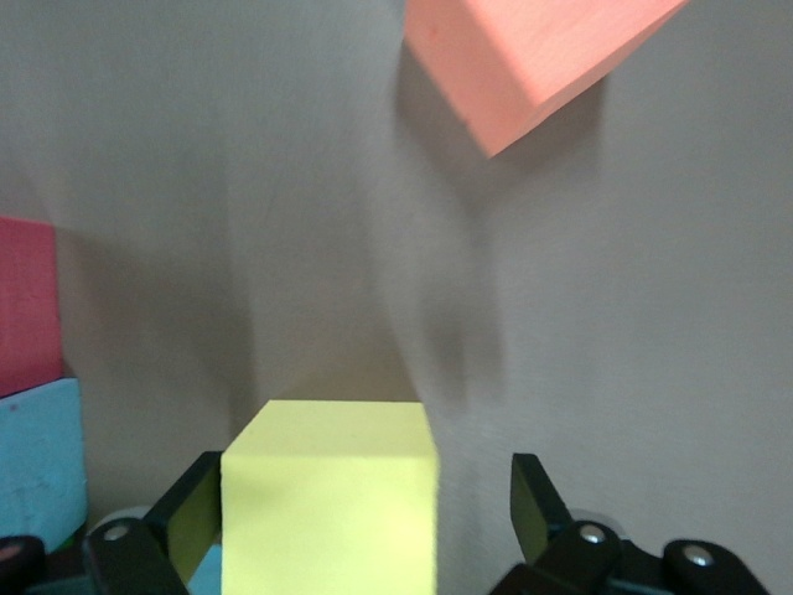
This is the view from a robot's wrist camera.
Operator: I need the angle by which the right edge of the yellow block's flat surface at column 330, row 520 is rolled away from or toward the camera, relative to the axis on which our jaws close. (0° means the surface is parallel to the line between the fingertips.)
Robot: away from the camera by 2°
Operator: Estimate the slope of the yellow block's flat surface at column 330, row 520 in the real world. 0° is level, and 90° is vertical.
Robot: 2°
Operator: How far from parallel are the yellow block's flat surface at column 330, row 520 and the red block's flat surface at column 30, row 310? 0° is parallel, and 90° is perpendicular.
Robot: 90°
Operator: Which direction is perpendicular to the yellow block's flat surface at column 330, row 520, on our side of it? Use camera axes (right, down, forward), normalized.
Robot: x=0.03, y=0.01, z=-1.00
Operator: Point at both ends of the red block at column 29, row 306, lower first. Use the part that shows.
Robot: column 31, row 393 and column 26, row 219
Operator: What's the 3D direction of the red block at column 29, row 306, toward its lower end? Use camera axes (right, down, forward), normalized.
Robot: x=0.02, y=1.00, z=-0.01
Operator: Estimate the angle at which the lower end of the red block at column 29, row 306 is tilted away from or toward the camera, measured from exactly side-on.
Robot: 0°
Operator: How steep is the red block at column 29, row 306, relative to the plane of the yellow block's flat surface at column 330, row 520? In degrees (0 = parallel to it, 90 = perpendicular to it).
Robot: 1°
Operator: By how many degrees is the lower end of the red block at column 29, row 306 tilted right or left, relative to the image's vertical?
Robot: right by 1°
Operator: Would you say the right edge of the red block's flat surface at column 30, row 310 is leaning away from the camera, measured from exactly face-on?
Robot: yes
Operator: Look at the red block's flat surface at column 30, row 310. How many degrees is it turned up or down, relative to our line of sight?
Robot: up by 2°
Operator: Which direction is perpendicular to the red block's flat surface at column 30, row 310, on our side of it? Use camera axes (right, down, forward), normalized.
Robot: x=1.00, y=-0.02, z=0.02
